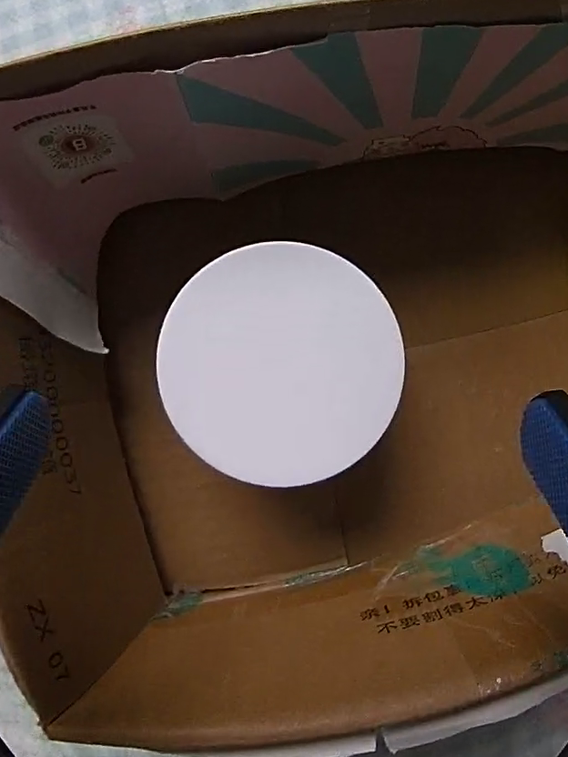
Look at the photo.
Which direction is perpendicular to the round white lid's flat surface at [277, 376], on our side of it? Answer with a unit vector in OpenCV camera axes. x=-0.01, y=0.01, z=-1.00
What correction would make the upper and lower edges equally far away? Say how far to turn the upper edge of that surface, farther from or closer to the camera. 0°.
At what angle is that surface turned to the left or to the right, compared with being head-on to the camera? 1° to the left.
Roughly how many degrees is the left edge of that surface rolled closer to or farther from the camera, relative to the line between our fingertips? 1° farther from the camera.
